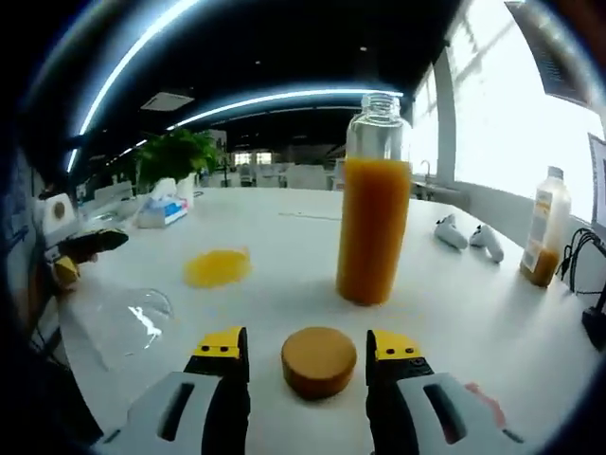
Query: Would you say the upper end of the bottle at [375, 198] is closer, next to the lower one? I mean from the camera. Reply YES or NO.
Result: YES
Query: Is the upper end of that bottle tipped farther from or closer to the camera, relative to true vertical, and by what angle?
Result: 1° farther
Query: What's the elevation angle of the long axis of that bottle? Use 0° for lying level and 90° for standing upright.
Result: 89°
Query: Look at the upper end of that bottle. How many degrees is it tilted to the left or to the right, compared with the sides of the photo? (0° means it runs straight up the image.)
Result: 3° right
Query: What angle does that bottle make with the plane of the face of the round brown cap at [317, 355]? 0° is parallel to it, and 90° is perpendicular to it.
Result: 88°
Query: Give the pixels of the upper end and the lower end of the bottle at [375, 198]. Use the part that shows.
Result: [375, 92] and [363, 304]
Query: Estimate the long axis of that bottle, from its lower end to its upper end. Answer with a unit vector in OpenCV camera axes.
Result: (-0.01, -0.96, -0.27)
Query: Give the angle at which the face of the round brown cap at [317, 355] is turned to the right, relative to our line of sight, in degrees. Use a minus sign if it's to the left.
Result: 3
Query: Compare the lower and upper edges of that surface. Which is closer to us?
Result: Lower
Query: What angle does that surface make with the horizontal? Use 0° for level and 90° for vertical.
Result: 0°
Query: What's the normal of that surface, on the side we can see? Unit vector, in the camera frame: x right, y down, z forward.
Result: (0.01, -0.96, -0.29)
